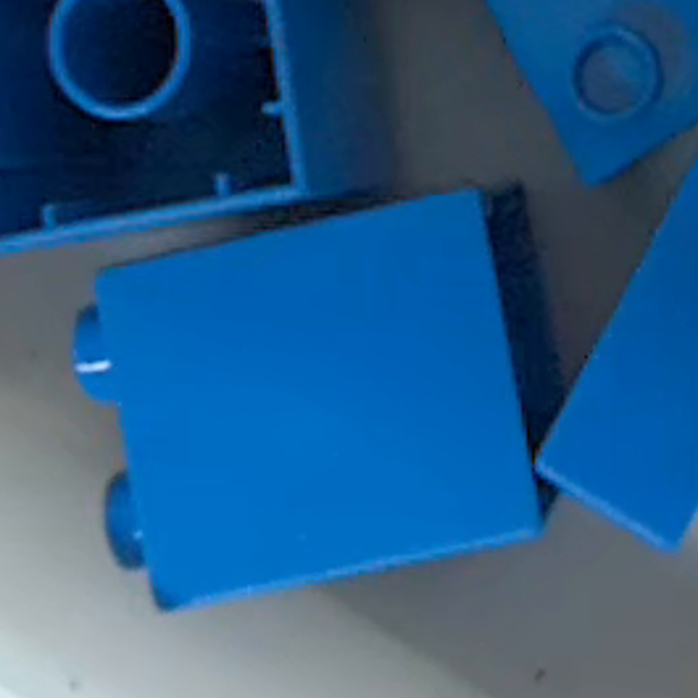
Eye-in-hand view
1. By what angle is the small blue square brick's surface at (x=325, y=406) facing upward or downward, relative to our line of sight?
Downward by 9 deg.
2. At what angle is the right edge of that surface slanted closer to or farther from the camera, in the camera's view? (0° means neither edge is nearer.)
Closer to the camera by 13 deg.
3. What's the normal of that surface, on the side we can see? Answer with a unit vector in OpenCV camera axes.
x=-0.22, y=0.12, z=-0.97
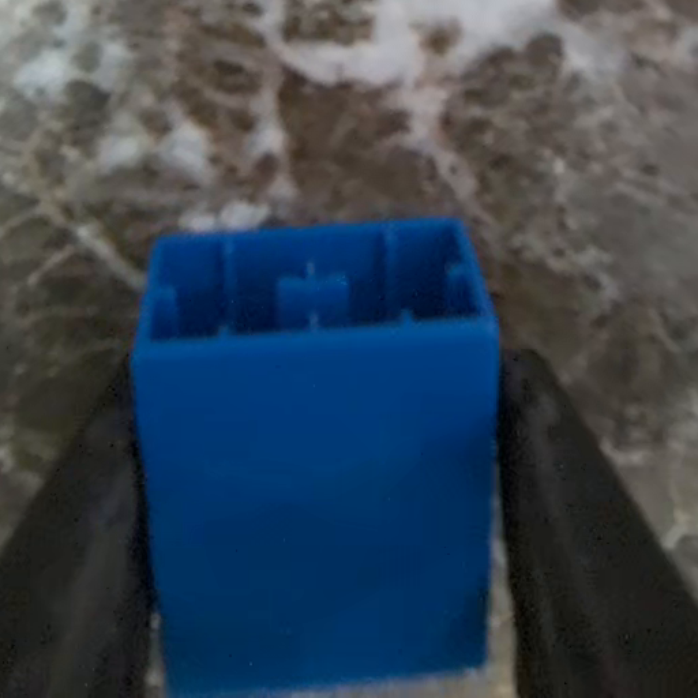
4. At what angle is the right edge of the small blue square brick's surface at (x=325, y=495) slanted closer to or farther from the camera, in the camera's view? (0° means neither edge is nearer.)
Farther from the camera by 6 deg.
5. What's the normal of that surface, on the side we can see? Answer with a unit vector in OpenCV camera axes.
x=0.09, y=0.60, z=-0.79
